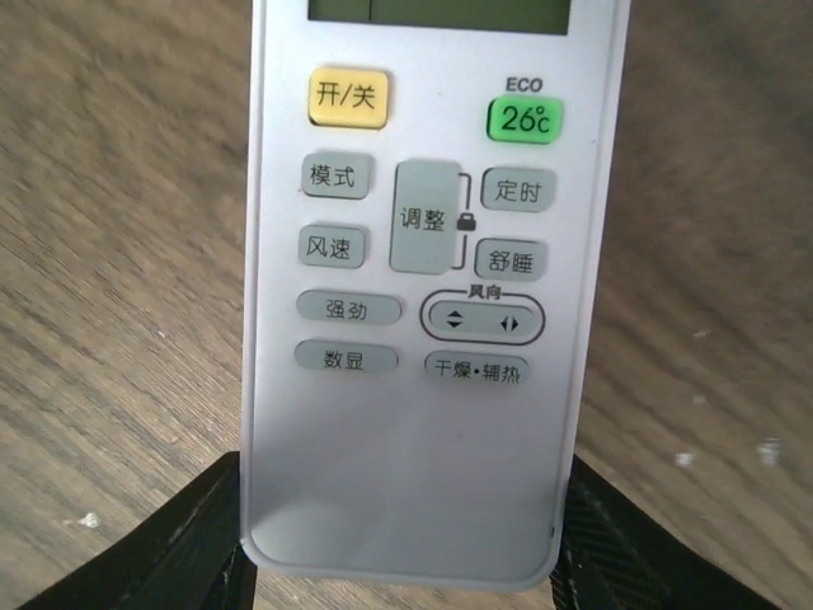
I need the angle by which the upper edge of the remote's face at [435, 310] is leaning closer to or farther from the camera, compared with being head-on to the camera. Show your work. Normal (right, down, forward): [-0.01, 0.13, -0.99]
Result: closer by 8 deg
